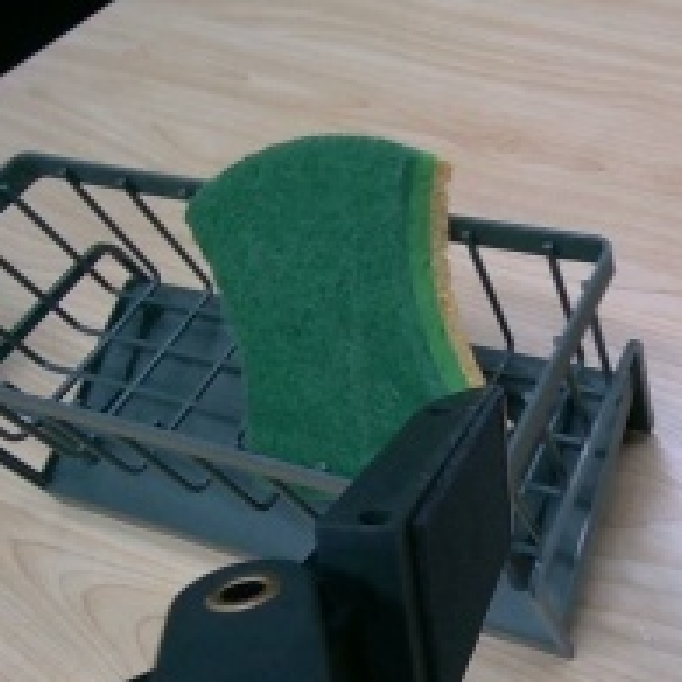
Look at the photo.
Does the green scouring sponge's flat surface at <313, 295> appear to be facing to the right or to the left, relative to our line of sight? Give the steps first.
Normal (right, down, forward): x=-0.61, y=0.03, z=-0.79
Result: to the left
